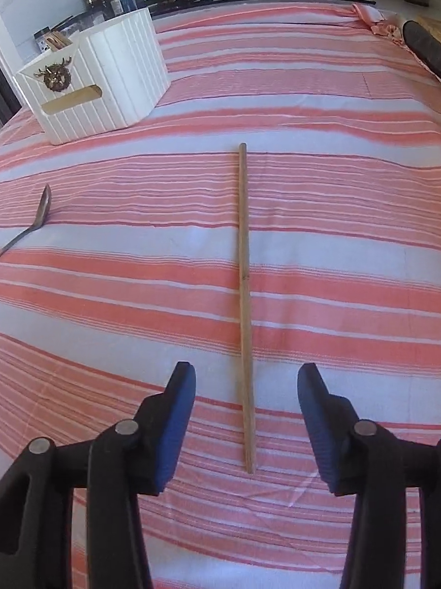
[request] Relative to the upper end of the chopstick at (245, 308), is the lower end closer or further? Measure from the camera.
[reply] closer
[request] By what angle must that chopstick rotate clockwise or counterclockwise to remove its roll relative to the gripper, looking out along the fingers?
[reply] turn it CW by 2 degrees
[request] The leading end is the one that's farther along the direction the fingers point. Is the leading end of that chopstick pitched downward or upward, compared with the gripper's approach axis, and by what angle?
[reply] up by 47 degrees
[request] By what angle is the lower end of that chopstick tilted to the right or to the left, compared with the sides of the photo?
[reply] right by 2 degrees
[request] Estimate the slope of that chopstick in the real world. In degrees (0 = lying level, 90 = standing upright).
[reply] 0 degrees
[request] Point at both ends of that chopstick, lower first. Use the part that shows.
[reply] (250, 473) and (241, 143)
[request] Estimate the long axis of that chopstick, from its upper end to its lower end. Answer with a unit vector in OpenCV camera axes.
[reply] (-0.01, 0.89, -0.45)
